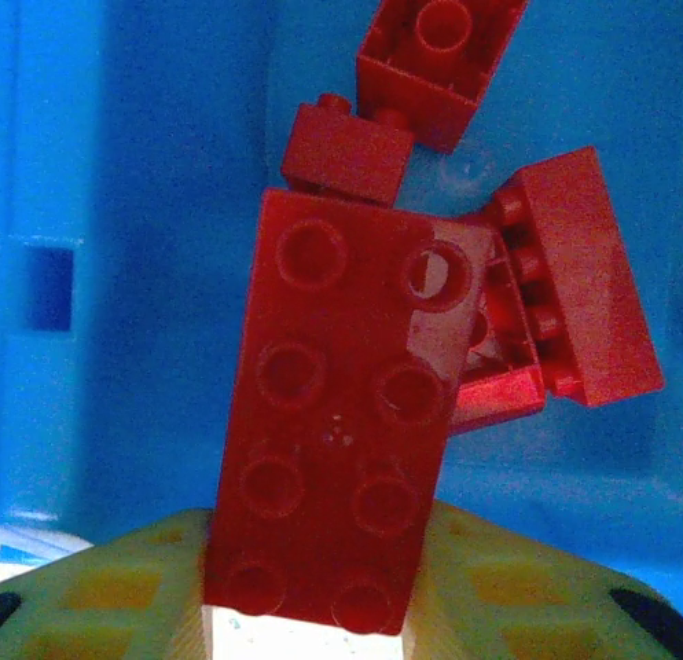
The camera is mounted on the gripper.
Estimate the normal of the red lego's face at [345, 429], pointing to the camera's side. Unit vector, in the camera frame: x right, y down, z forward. (0.05, 0.14, -0.99)
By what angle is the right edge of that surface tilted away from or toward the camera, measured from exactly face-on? 3° away from the camera.
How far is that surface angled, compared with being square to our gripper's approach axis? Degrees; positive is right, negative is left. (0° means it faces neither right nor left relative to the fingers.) -1
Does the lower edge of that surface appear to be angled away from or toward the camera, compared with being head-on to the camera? Away from the camera.
